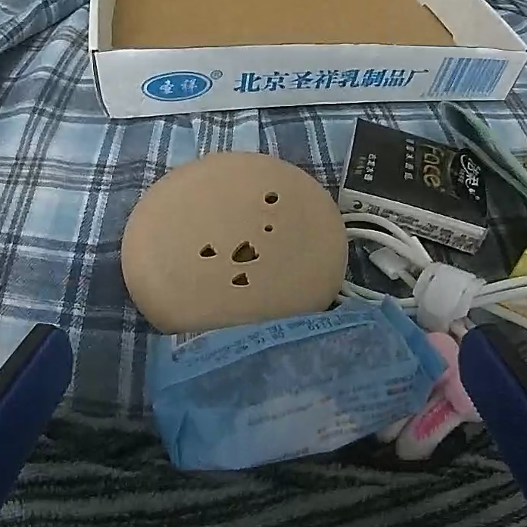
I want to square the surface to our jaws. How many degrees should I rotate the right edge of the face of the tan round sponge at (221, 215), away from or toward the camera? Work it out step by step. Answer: Normal (right, down, forward): [0.04, -0.47, -0.88]
Line between the fingertips: [1.00, 0.00, 0.01]
Result: turn it toward the camera by 2 deg
